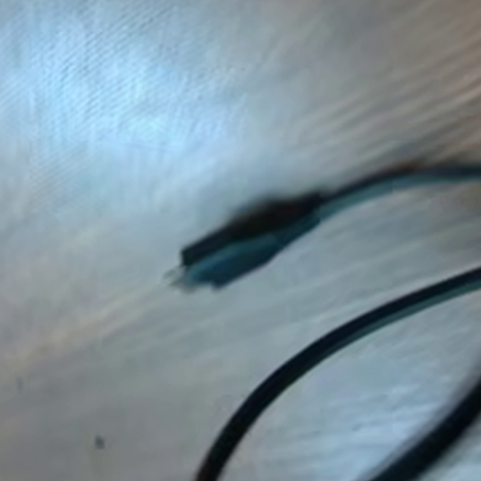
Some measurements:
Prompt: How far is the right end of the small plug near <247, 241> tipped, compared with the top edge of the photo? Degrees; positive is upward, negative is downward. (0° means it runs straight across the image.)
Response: 29

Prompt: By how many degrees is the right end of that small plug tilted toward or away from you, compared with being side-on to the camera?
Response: toward me by 37°

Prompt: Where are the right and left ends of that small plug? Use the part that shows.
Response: <323, 200> and <171, 283>

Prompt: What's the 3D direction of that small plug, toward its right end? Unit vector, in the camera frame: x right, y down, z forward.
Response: x=0.70, y=-0.38, z=-0.60

